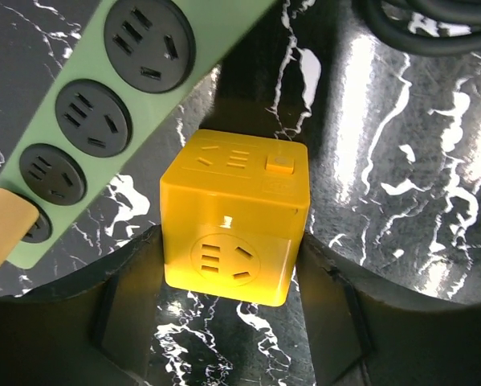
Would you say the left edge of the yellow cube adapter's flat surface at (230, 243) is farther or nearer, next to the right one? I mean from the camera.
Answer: farther
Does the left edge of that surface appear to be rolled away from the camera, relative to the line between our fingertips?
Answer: yes
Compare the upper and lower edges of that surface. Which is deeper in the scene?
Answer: the lower edge
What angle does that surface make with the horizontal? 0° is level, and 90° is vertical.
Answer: 3°
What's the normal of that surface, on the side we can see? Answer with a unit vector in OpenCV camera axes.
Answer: [-0.14, 0.49, -0.86]
